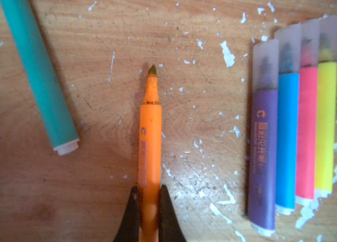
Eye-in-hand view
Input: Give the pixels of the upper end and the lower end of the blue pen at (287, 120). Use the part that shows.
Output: (290, 25) and (284, 215)
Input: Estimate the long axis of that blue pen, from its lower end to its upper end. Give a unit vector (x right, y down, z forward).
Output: x=0.09, y=-1.00, z=0.04
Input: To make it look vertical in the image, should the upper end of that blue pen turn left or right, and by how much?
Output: turn it left by 2°
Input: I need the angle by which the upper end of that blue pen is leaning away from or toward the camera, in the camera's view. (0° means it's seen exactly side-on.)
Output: away from the camera by 6°
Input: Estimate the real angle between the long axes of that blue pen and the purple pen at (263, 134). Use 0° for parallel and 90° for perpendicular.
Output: 2°
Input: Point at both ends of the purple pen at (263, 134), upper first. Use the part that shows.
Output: (265, 41) and (261, 234)
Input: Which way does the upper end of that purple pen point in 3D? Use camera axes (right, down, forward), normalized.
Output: x=0.06, y=-1.00, z=0.03
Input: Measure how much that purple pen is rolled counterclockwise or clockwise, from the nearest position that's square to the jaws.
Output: clockwise by 5°
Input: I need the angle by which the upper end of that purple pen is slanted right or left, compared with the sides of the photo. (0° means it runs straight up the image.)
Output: right by 1°
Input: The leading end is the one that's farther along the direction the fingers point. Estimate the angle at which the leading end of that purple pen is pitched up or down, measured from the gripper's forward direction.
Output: up by 61°
